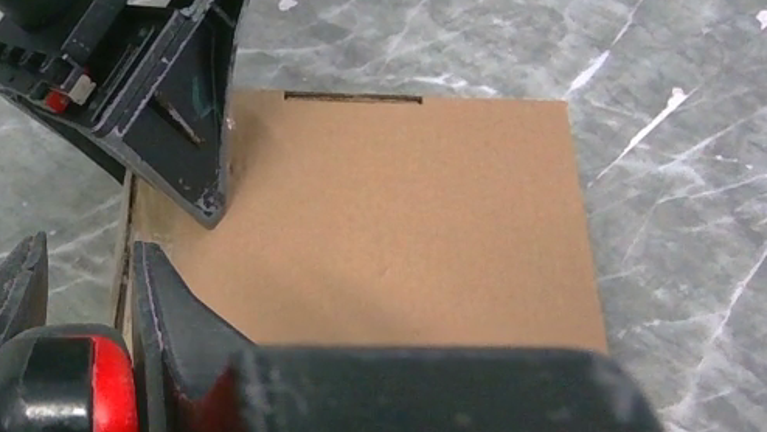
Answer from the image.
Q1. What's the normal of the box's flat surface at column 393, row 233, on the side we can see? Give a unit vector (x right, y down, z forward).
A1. (0.24, -0.32, -0.91)

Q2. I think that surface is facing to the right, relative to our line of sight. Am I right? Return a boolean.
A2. True

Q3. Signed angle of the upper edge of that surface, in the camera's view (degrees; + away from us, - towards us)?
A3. 18

